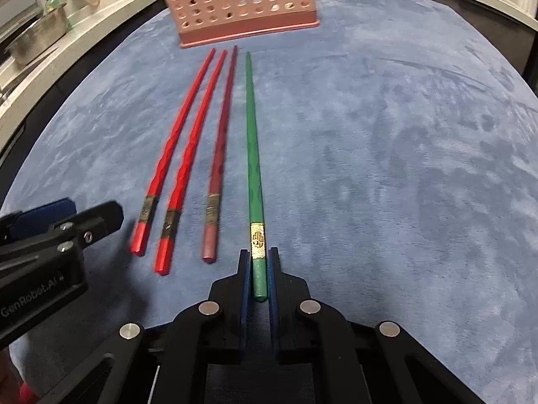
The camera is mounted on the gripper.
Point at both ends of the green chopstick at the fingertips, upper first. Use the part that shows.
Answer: [248, 53] and [261, 302]
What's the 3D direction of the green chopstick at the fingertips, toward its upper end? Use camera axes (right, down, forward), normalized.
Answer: x=-0.08, y=-0.84, z=0.53
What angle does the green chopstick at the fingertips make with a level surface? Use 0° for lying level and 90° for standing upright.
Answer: 1 deg
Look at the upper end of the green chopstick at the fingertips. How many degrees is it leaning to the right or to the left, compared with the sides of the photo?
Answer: 3 deg to the left
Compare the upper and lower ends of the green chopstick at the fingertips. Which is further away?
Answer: the upper end
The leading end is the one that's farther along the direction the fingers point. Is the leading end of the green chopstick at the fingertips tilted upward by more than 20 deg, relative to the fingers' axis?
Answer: yes
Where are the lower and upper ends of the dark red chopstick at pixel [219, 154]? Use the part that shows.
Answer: [208, 263] and [235, 46]
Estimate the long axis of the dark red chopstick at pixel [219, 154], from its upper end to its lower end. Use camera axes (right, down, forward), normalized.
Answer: x=0.02, y=0.86, z=-0.52
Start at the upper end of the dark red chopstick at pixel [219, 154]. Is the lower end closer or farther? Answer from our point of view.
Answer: closer
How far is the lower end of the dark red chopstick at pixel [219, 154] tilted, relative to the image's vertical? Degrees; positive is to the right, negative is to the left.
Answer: -7
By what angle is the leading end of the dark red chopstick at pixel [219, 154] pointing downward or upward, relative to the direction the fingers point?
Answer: 42 deg upward
